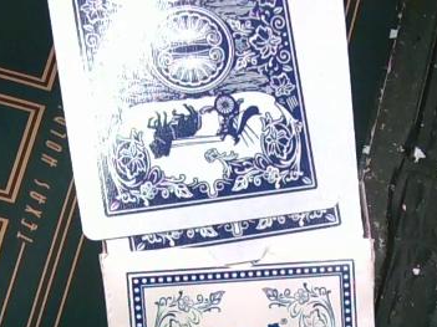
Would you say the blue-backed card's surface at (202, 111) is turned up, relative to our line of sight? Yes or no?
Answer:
yes
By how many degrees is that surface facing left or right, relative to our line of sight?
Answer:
3 deg left
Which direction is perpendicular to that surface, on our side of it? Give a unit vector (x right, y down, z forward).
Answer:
x=-0.02, y=-0.30, z=-0.95
